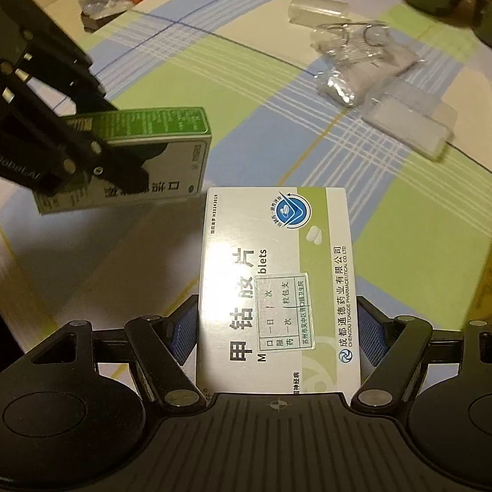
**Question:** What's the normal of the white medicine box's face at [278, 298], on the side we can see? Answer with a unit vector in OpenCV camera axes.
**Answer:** [-0.07, -0.37, -0.93]

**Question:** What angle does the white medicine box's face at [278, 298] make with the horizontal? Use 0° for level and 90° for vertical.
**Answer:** 1 degree

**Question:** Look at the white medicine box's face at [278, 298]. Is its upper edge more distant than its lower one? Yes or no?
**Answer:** yes

